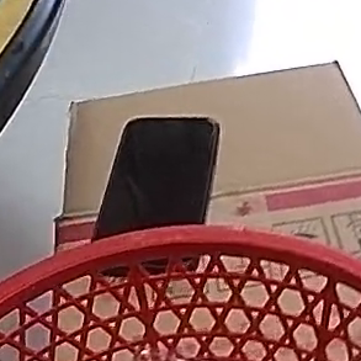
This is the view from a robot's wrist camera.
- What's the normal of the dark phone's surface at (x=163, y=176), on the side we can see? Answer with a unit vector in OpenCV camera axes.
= [-0.13, -0.71, -0.69]
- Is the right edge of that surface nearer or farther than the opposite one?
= Nearer
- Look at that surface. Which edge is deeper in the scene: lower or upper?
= The upper edge
